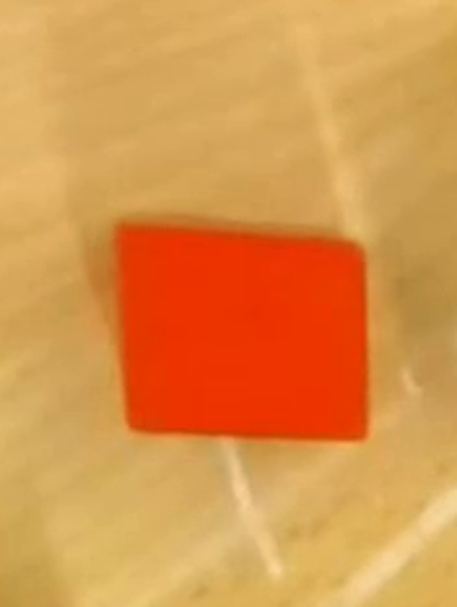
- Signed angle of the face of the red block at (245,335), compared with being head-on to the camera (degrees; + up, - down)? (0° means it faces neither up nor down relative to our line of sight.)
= -6
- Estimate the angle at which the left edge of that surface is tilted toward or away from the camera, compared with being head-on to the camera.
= toward the camera by 4 deg
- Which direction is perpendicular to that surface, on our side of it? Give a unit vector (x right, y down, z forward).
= x=0.07, y=0.09, z=-0.99
